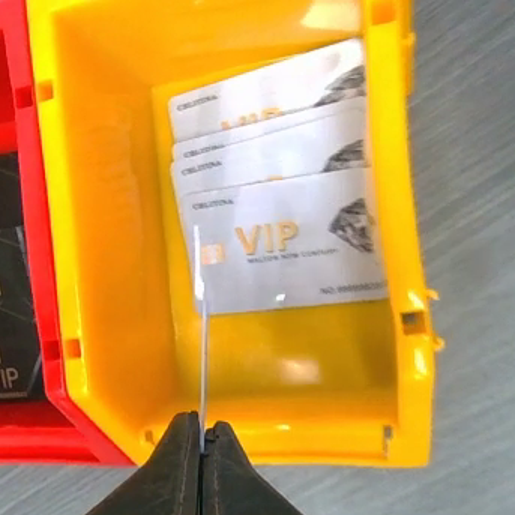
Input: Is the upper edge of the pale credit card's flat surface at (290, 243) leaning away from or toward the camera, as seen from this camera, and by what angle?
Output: 3° away
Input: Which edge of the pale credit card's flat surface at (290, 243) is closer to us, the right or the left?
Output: right
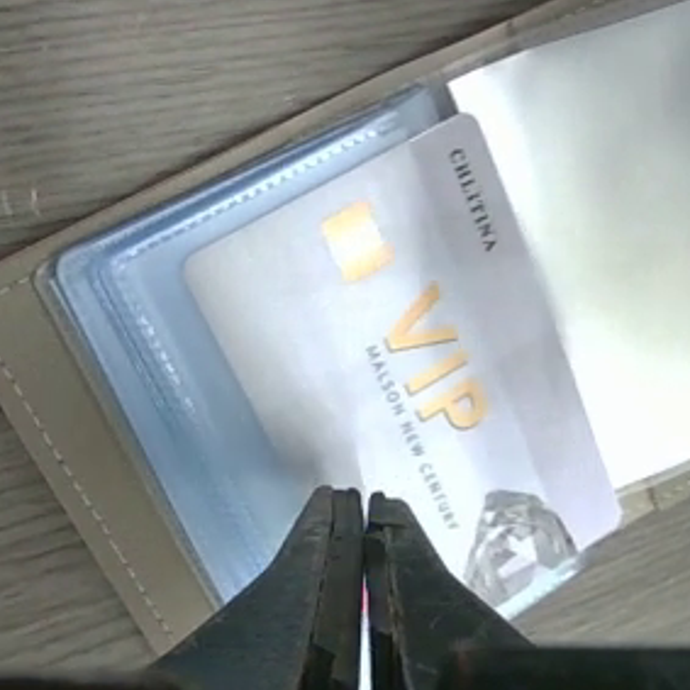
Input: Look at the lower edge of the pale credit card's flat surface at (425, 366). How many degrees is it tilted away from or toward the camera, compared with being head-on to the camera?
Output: 12° away
